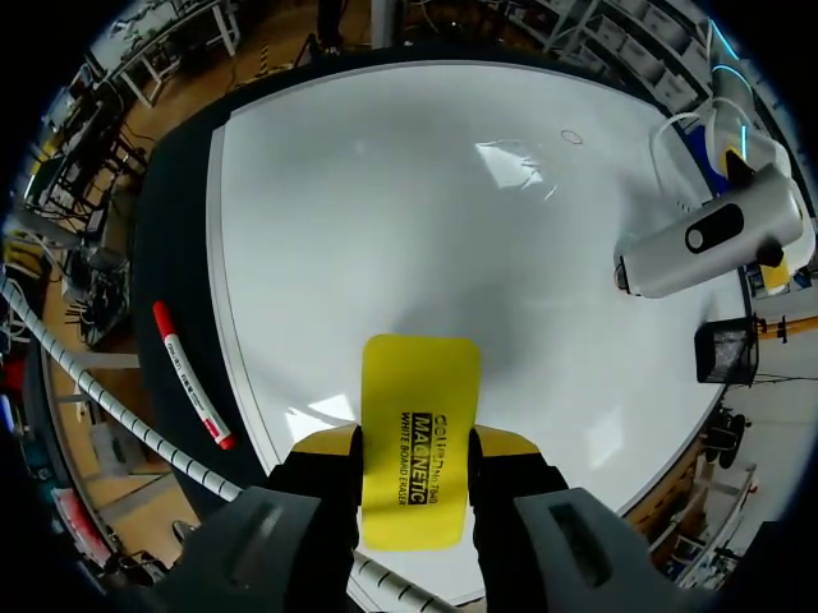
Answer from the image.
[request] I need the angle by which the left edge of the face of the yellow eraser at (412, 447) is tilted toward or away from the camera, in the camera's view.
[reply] toward by 3°
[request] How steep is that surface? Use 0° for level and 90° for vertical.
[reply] 1°
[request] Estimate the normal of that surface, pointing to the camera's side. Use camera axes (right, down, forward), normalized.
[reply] (0.04, -0.16, -0.99)
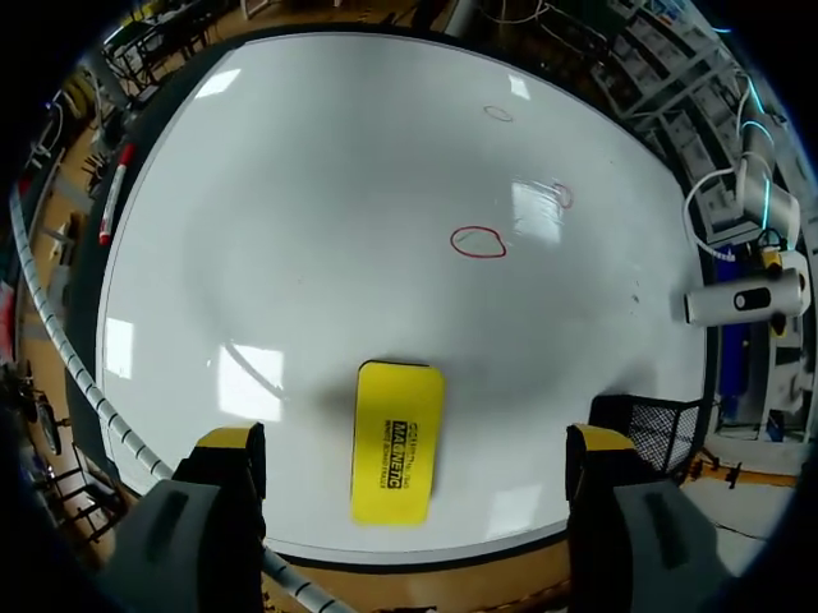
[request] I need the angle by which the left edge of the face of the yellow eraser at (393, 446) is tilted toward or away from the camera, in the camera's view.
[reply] toward by 7°
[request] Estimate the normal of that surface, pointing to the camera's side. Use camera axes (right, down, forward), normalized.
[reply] (0.16, -0.16, -0.97)
